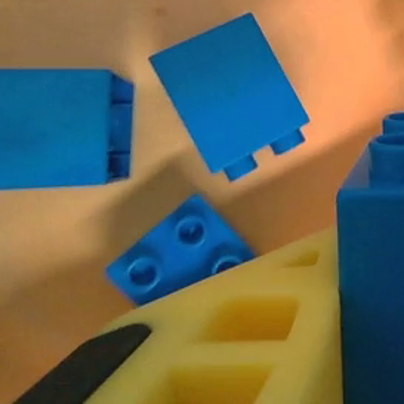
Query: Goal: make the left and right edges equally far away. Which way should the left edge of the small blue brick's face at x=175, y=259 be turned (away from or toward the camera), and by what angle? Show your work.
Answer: Normal (right, down, forward): x=-0.06, y=-0.01, z=-1.00
Result: Turn it 5 degrees toward the camera
